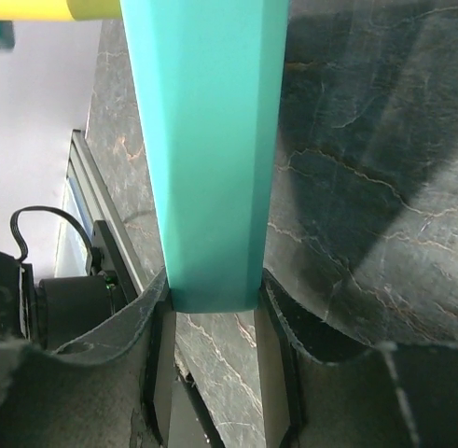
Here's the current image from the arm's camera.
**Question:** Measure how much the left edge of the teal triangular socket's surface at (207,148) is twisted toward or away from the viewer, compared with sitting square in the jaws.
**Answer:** toward the viewer by 5°

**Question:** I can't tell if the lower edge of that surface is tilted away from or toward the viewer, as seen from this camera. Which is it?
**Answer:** away from the viewer

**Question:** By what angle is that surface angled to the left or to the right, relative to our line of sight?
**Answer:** to the right by 4°

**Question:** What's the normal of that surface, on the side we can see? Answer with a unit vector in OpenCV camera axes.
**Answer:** x=0.11, y=0.60, z=-0.80

